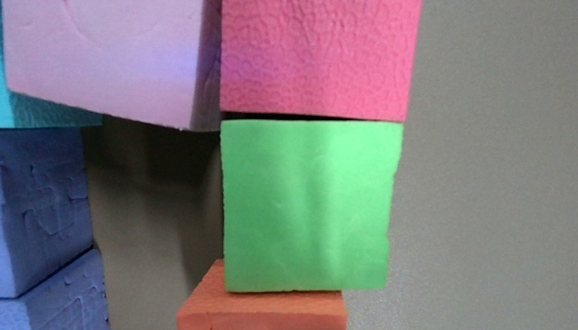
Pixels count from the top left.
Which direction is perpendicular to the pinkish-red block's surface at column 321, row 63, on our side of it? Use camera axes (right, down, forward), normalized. [0.00, 0.11, -0.99]
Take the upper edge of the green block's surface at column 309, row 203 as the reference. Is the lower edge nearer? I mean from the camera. No.
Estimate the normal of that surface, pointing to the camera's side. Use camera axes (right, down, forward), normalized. [-0.01, 0.12, -0.99]
